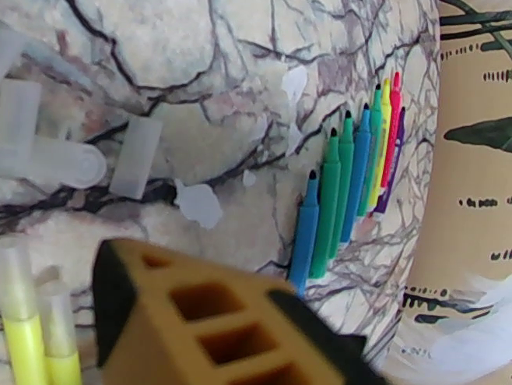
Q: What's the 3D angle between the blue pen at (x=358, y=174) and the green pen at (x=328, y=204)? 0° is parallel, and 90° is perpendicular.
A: 13°
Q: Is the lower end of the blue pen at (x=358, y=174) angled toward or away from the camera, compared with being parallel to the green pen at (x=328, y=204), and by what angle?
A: toward by 12°
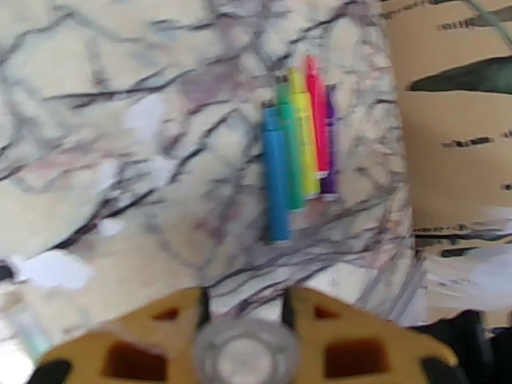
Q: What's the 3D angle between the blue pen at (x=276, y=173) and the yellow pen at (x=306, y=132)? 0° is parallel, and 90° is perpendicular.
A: 3°
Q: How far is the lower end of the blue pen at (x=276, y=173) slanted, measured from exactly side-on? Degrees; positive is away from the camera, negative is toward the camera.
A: 3
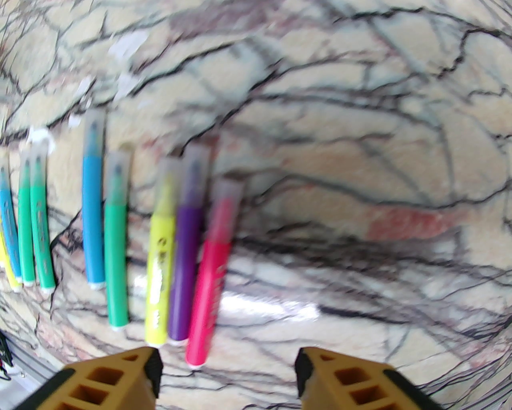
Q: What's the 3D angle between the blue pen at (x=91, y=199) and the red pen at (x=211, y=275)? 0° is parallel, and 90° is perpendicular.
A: 11°
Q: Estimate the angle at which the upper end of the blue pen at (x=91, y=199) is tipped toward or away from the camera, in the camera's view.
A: 0°
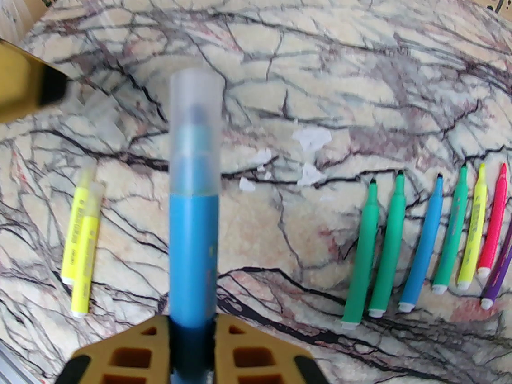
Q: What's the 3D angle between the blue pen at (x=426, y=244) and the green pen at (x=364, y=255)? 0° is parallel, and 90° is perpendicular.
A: 12°
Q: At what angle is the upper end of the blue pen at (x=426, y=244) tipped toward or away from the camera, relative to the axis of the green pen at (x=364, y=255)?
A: away by 5°
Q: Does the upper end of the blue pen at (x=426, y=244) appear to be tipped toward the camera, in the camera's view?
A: no
